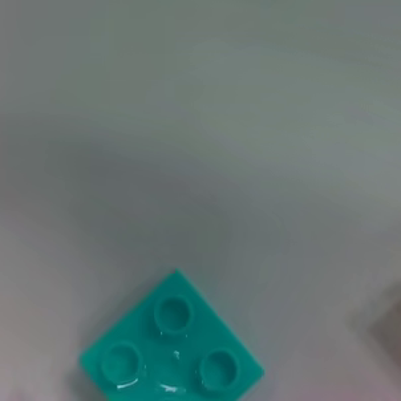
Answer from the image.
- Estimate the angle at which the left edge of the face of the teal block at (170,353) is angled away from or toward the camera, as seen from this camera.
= 2 deg away
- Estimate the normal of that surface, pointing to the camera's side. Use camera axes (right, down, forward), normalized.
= x=0.01, y=-0.19, z=-0.98
